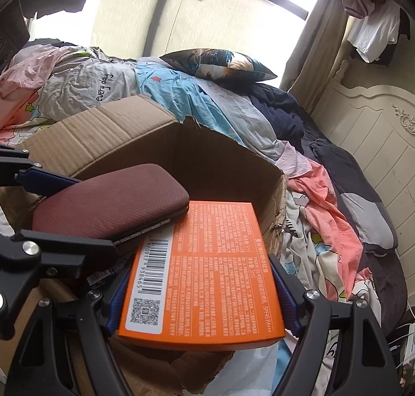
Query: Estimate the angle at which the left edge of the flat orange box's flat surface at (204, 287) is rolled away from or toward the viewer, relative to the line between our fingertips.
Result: Toward by 3 deg
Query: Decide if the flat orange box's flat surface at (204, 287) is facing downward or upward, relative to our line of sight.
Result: Up
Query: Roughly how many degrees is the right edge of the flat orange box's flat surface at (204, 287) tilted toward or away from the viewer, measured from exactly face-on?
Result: Away by 4 deg
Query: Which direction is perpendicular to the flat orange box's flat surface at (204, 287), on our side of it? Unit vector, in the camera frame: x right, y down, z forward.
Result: (0.08, -0.80, -0.59)
